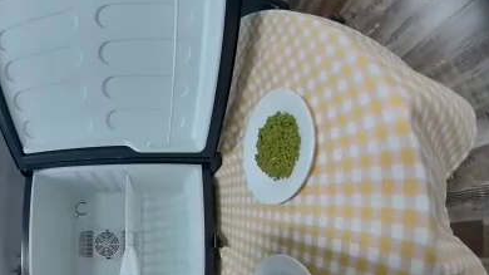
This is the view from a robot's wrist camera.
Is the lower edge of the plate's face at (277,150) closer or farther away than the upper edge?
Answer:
Closer
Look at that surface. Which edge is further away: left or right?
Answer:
The left edge
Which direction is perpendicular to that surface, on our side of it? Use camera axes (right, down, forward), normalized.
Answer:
(-0.85, -0.11, -0.51)
